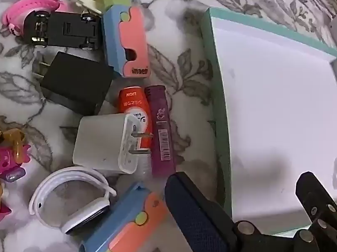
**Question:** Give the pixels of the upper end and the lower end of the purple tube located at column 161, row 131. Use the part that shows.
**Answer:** column 156, row 84 and column 164, row 177

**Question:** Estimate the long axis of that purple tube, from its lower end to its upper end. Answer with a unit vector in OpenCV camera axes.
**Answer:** (-0.11, -0.95, 0.29)

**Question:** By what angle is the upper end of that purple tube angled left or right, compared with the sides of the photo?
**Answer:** 5 deg left

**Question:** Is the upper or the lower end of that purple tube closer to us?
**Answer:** the lower end

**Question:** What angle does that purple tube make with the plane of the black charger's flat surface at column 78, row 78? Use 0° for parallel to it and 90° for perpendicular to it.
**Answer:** 0 deg

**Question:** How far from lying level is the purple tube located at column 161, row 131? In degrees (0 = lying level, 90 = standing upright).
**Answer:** 0 deg

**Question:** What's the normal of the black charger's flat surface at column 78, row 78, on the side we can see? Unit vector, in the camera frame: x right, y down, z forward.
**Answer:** (0.25, -0.32, -0.92)

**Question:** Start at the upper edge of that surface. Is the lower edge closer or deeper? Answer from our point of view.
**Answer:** closer

